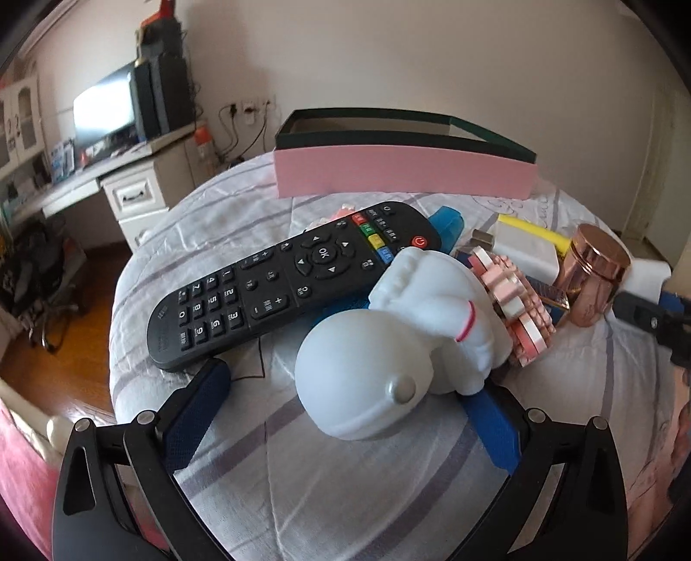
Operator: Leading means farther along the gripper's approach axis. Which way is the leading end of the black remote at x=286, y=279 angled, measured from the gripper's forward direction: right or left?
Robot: Right.
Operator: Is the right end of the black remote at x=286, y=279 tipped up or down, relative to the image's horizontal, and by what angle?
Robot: 25 degrees up.
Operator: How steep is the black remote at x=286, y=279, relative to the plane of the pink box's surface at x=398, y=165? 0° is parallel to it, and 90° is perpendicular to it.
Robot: 19 degrees.
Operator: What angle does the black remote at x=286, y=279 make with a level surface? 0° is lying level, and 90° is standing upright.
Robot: 10 degrees.
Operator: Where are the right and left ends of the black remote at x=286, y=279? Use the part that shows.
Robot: x=430, y=215 and x=147, y=349
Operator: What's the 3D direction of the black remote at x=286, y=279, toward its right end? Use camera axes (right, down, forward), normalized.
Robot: x=0.88, y=-0.42, z=0.20
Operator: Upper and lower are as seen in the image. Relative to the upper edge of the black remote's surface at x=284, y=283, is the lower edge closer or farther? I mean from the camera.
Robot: Closer.
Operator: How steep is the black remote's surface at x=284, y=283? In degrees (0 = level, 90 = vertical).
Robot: 13 degrees.
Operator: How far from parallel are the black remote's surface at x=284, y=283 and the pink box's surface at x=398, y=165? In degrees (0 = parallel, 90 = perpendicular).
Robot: 73 degrees.
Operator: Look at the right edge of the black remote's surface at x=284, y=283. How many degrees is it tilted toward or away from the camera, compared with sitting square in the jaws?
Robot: 8 degrees toward the camera.
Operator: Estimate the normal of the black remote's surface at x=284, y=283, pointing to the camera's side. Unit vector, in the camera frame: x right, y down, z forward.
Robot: x=-0.10, y=-0.59, z=-0.80
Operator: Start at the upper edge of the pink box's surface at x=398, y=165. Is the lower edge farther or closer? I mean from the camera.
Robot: Farther.
